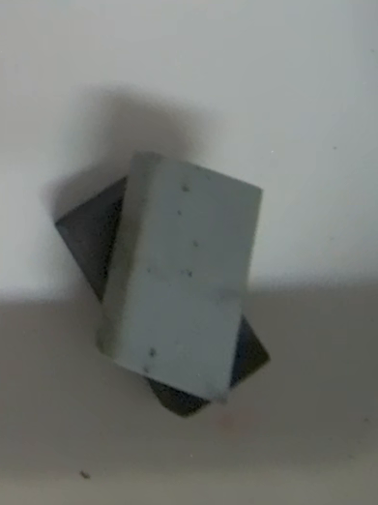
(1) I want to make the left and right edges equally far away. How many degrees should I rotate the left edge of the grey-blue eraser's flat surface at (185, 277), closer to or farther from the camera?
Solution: turn it farther from the camera by 31°
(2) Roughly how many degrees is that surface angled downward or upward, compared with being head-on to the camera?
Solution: downward by 9°
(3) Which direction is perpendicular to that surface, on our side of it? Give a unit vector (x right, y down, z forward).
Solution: (0.52, 0.10, -0.85)
